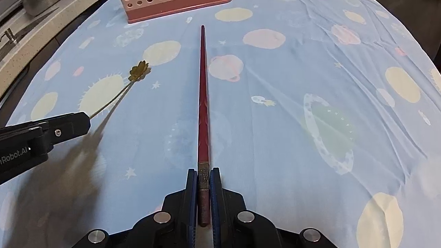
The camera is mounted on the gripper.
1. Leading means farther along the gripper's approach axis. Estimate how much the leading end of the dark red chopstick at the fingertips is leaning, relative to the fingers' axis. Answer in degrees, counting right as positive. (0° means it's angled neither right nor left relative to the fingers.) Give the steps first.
Ends: upper (202,25); lower (204,226)
Axis, lower to upper (right, down, forward): x=-0.06, y=-0.76, z=0.65
Fingers: x=-0.07, y=-0.26, z=0.96
Result: -1
